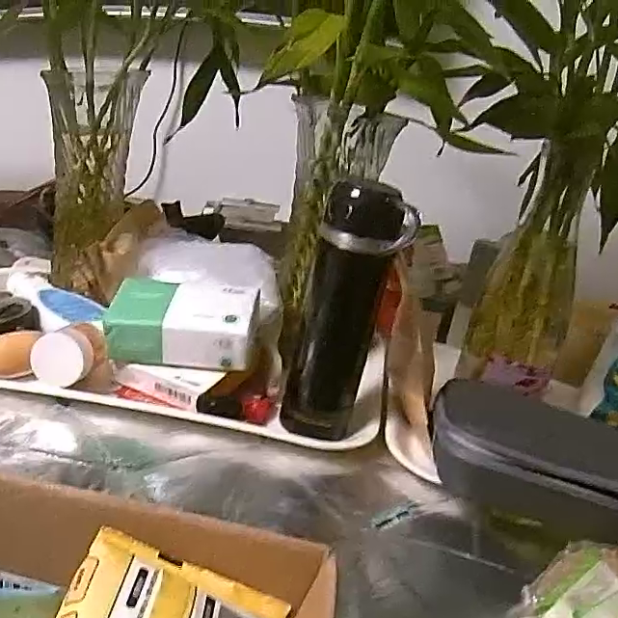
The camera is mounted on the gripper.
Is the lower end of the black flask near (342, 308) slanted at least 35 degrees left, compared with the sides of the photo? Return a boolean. False
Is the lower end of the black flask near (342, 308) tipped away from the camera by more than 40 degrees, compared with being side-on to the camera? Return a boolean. False
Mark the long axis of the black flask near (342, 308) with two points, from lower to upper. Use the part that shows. (311, 437) and (371, 181)
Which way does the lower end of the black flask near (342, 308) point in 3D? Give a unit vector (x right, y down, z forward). x=-0.19, y=0.90, z=0.40
